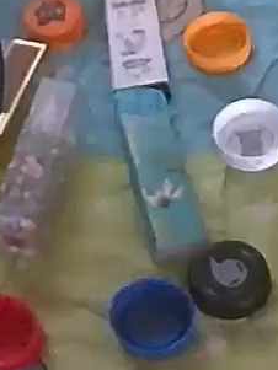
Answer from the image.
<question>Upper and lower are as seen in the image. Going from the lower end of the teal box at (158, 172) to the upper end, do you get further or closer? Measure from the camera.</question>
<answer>Further.</answer>
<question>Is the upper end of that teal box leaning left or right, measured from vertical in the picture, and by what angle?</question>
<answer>Left by 15°.</answer>
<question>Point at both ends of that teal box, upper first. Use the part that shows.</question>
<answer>(136, 86) and (182, 257)</answer>
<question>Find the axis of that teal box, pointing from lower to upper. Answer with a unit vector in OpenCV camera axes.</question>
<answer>[-0.19, -0.84, 0.51]</answer>
